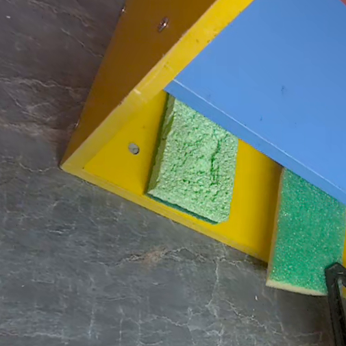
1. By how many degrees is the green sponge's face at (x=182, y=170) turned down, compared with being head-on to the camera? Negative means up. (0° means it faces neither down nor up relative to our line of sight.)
-25
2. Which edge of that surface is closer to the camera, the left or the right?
The left edge.
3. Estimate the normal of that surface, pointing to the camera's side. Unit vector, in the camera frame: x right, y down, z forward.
x=0.49, y=-0.36, z=-0.79
